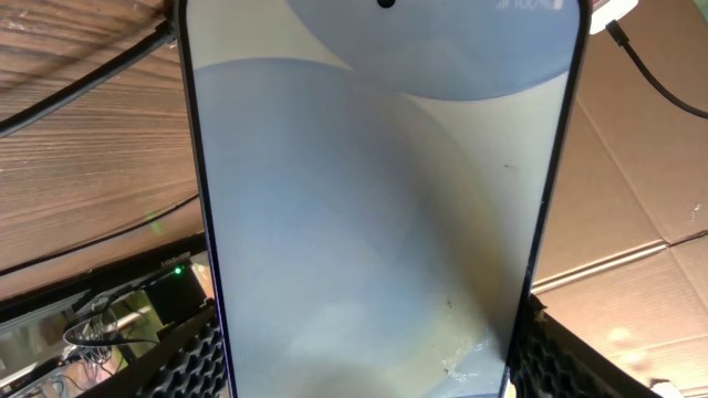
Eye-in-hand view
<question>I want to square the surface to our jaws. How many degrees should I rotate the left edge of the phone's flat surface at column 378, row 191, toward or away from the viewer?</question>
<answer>Turn it toward the viewer by 1 degree</answer>
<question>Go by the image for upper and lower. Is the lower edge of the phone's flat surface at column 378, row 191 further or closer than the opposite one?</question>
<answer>Further</answer>
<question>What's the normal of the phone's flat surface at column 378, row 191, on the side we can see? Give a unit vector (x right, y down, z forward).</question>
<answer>[-0.03, 0.34, -0.94]</answer>
